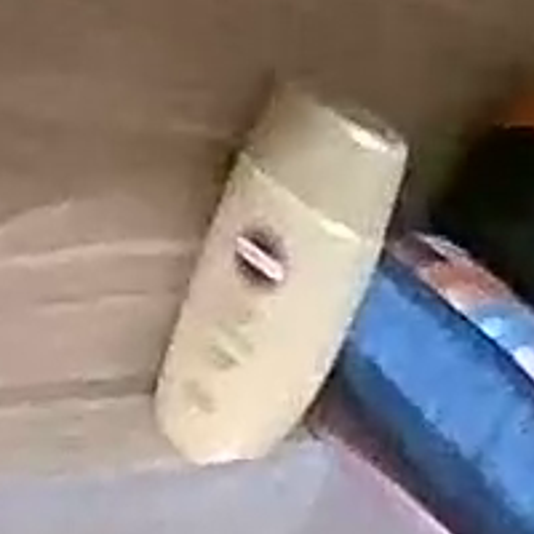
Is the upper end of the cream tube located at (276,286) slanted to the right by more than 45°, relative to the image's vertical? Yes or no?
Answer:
No
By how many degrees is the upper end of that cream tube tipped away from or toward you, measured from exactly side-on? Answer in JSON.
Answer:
{"direction": "toward", "degrees": 19}
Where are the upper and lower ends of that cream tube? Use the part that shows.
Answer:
(342,103) and (202,467)
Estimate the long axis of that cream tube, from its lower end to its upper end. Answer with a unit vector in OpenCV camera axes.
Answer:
(0.37, -0.87, -0.32)
